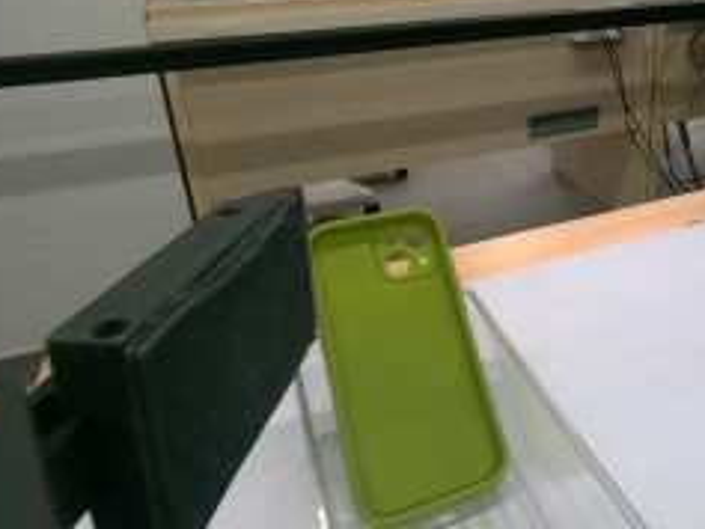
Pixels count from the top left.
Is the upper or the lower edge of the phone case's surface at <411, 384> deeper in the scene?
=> The upper edge.
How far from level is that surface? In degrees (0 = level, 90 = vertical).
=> 43°.
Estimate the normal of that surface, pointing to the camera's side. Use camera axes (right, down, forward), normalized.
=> (-0.02, -0.33, -0.94)
